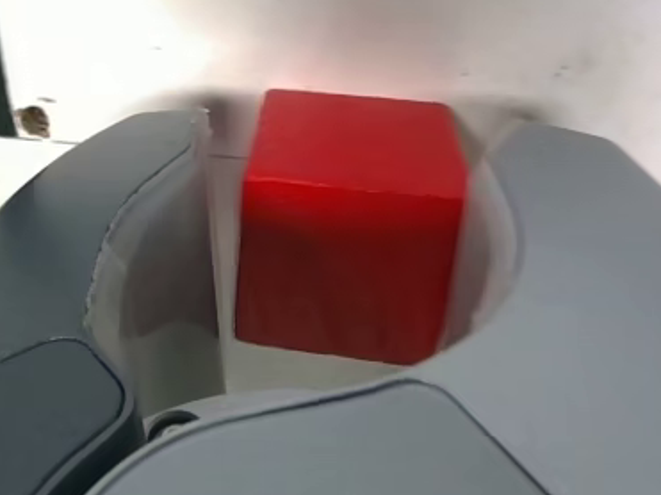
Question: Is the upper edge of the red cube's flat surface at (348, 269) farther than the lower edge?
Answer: no

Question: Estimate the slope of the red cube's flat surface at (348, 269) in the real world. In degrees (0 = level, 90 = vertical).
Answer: 1 degree

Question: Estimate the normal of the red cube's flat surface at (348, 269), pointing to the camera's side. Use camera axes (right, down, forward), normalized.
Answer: (-0.05, 0.55, -0.83)

